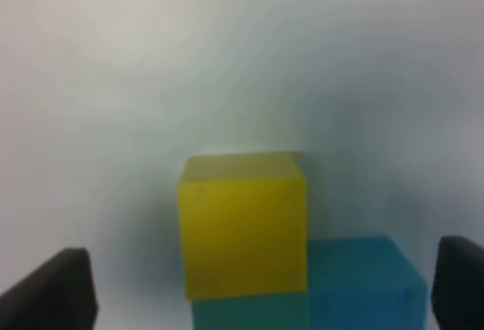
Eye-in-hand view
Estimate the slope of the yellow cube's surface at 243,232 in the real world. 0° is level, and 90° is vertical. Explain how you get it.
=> Normal (right, down, forward): [0.06, 0.27, -0.96]
Up: [0.05, 0.24, -0.97]
Result: 2 degrees.
